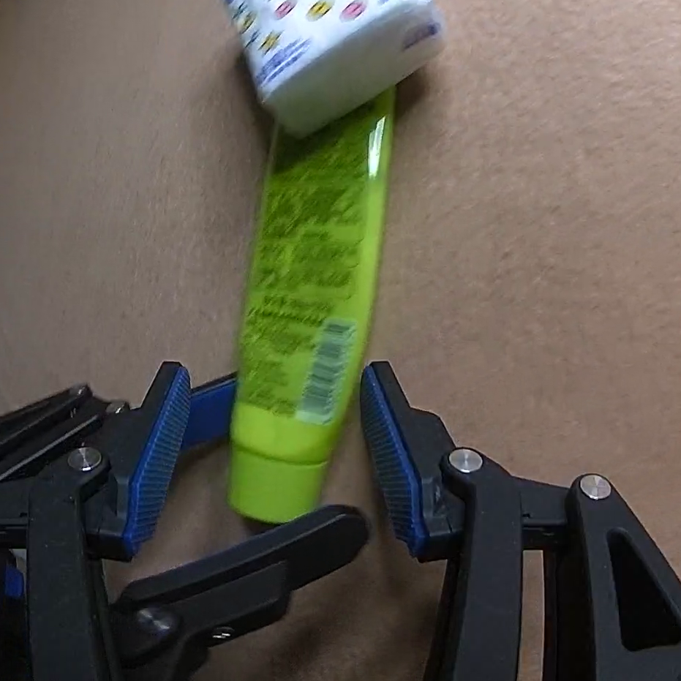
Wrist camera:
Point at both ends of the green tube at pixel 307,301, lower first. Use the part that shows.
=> 262,520 and 346,79
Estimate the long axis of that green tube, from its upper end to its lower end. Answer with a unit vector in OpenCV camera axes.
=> [-0.18, 0.98, 0.04]
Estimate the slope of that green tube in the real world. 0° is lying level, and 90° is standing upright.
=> 5°
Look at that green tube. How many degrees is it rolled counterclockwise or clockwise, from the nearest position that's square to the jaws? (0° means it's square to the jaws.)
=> Clockwise by 12°
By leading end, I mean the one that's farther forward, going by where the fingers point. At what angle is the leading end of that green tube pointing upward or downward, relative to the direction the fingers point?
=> Upward by 68°
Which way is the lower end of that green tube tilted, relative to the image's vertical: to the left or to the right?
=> To the left
